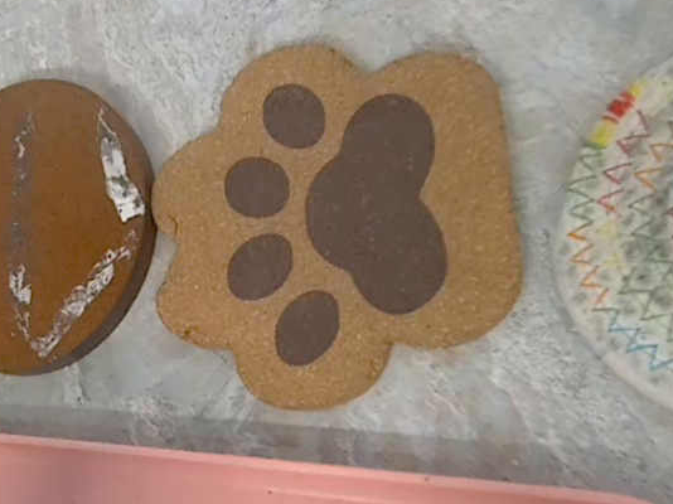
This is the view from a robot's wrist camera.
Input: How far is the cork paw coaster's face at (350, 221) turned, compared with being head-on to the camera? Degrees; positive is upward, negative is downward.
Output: 18
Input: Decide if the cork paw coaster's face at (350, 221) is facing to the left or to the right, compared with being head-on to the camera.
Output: Left.
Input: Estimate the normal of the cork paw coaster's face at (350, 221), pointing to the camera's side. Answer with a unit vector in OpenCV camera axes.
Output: x=-0.28, y=-0.27, z=-0.92
